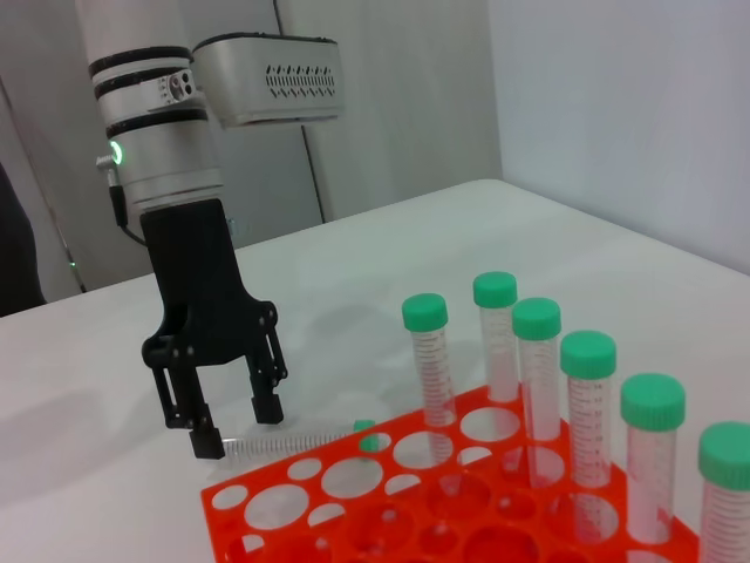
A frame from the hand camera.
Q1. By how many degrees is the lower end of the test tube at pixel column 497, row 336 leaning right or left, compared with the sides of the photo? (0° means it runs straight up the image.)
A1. right by 5°

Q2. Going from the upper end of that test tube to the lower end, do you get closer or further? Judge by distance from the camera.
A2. further

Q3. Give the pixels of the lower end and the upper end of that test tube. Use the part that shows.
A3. column 503, row 402 and column 492, row 272

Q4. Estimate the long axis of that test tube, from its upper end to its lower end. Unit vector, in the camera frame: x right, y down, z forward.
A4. x=0.16, y=0.85, z=0.50

